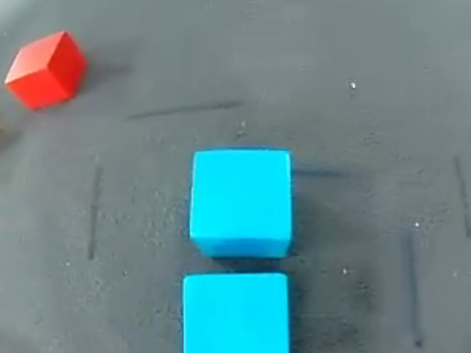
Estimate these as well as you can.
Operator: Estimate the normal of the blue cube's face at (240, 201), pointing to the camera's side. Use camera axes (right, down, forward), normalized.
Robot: (-0.08, -0.41, -0.91)
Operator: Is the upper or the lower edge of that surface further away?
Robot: Upper
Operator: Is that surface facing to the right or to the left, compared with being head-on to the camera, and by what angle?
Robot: 4 deg left
